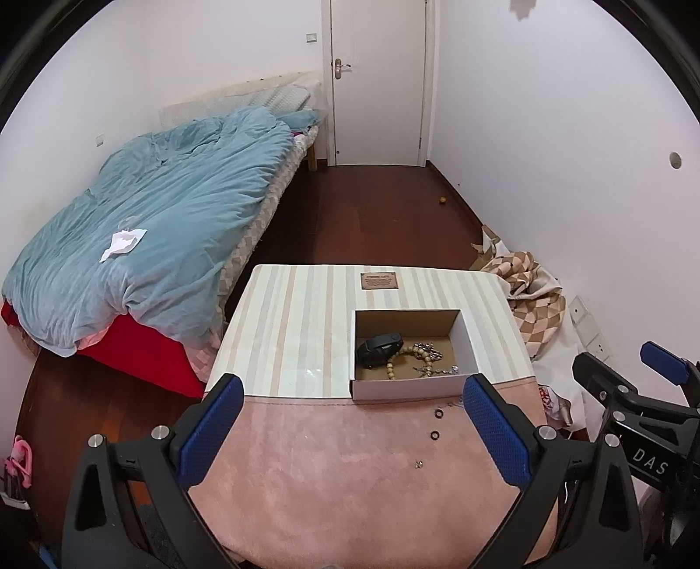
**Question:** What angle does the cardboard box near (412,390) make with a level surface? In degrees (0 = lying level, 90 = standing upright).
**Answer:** 4 deg

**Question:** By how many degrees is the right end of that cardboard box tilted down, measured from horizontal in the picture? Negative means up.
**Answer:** -5

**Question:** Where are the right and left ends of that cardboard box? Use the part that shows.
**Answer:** (472,383) and (351,393)

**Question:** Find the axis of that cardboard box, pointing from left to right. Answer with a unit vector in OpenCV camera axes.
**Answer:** x=1.00, y=-0.05, z=-0.06

